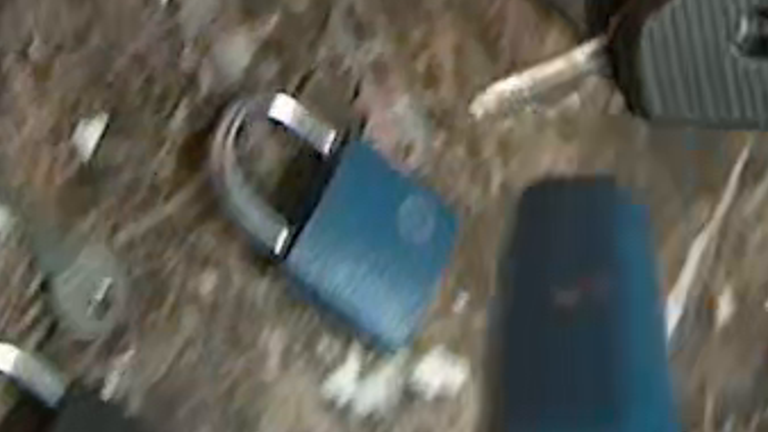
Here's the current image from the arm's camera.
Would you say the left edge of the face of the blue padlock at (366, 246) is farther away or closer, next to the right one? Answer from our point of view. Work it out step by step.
Normal (right, down, forward): x=0.47, y=-0.22, z=-0.86
Result: Closer

